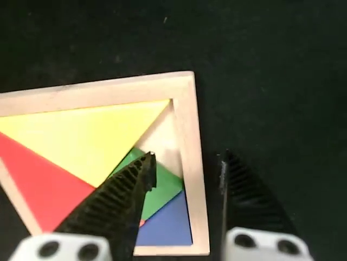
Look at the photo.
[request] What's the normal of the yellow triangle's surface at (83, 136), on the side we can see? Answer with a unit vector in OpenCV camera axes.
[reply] (-0.04, 0.48, -0.87)
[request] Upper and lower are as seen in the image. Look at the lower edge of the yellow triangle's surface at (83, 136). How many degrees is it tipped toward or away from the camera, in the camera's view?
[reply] Away from the camera by 32 degrees.
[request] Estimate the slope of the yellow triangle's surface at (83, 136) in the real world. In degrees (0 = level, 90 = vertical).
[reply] 1 degree.
